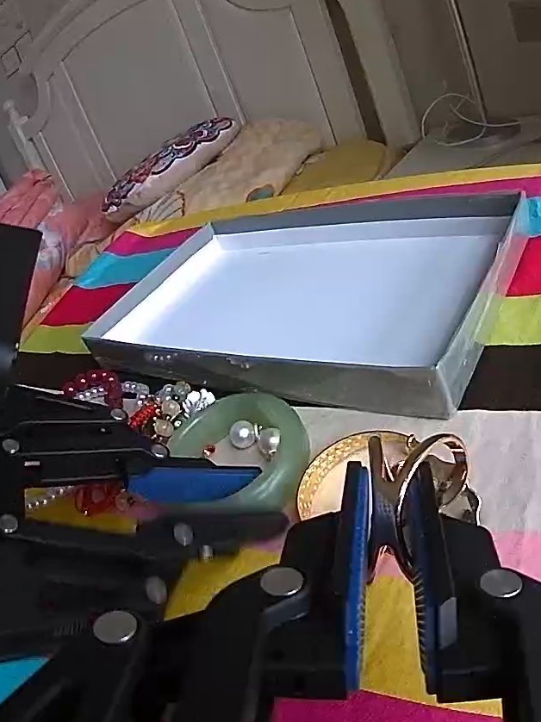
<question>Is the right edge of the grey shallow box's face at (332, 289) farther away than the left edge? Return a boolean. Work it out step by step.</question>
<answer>Normal (right, down, forward): (-0.40, -0.73, -0.55)
Result: false</answer>
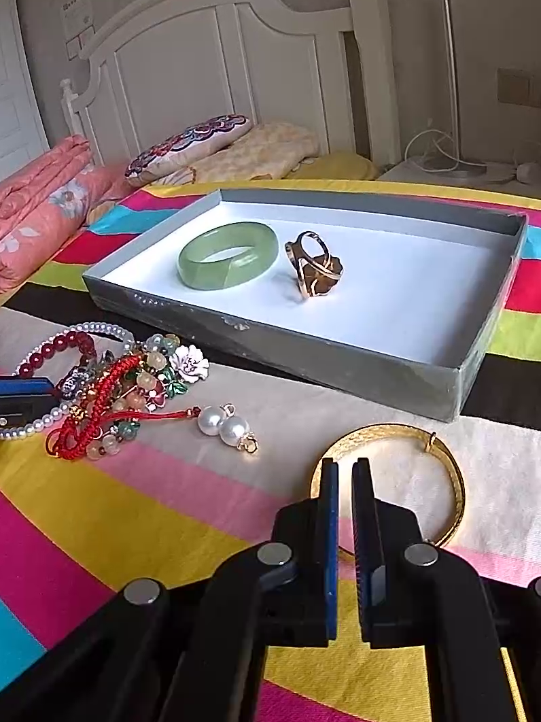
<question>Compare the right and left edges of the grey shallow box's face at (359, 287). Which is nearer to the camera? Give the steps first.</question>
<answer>Normal (right, down, forward): (-0.23, -0.73, -0.64)
Result: the right edge</answer>
